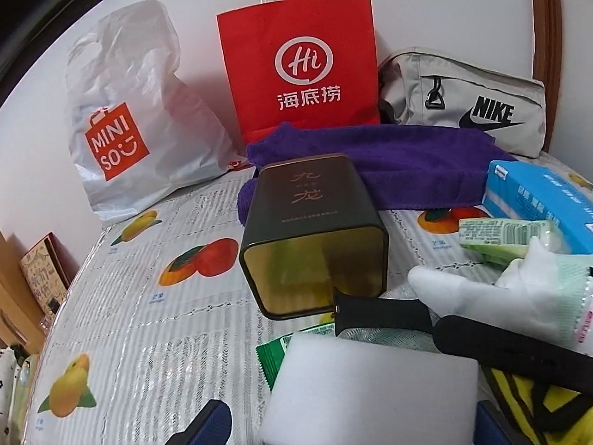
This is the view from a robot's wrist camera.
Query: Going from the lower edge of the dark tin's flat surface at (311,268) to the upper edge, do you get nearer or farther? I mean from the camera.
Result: nearer
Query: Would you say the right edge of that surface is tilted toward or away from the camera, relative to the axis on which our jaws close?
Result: away
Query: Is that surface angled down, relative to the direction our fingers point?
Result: yes
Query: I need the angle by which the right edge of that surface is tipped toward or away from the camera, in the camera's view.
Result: 5° away
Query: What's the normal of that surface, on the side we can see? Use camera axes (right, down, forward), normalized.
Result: x=0.02, y=0.52, z=-0.85
